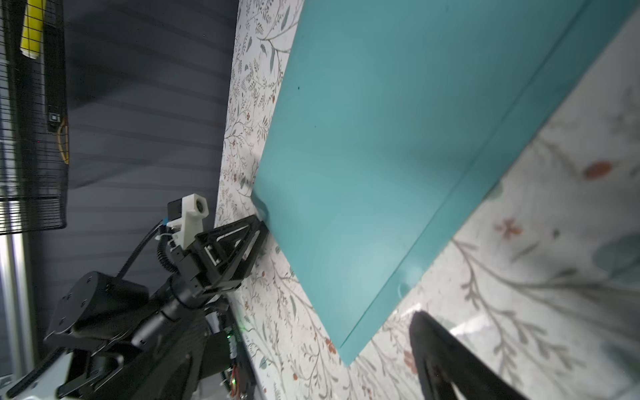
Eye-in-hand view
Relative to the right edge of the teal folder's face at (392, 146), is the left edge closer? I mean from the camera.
no

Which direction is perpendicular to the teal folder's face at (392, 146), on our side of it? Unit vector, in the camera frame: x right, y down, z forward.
(-0.78, -0.02, -0.62)

